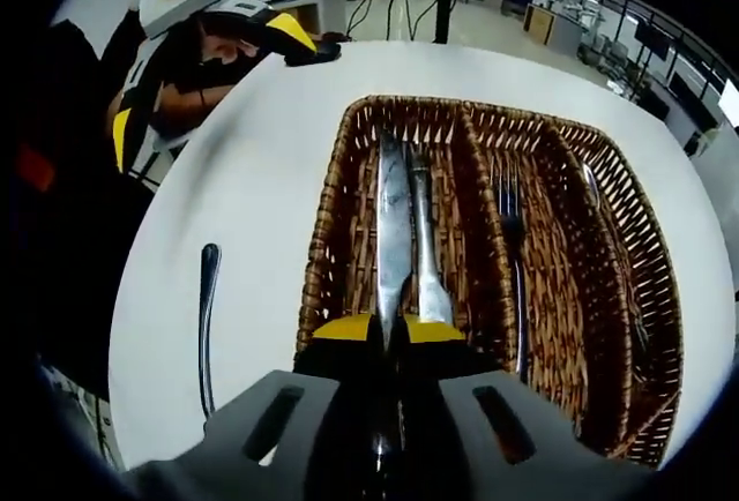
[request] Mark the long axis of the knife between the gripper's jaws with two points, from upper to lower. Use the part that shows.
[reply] (394, 129) and (389, 351)
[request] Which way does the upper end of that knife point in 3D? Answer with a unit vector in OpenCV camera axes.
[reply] [0.06, -0.94, 0.34]
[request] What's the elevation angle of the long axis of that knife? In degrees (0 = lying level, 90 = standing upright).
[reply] 5 degrees
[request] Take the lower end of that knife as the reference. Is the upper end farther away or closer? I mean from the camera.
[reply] farther away
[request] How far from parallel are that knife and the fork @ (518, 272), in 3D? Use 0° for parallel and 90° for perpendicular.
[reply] 7 degrees
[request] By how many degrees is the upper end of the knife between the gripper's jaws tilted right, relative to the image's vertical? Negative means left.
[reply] 1
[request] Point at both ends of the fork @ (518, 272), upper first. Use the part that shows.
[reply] (499, 162) and (519, 383)
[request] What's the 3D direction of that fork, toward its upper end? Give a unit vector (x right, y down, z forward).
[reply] [0.15, -0.90, 0.40]
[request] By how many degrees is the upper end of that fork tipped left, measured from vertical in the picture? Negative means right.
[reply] 5
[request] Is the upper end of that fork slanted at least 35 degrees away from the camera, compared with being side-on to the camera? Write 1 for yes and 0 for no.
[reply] 0
